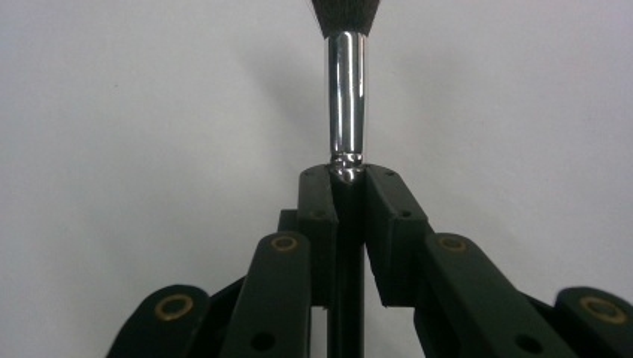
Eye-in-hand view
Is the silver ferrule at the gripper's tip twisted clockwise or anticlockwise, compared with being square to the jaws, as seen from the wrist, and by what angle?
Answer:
Anticlockwise by 2°.
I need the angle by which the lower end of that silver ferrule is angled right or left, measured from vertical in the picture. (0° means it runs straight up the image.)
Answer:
Right by 1°.
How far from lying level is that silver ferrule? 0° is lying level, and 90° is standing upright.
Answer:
22°.
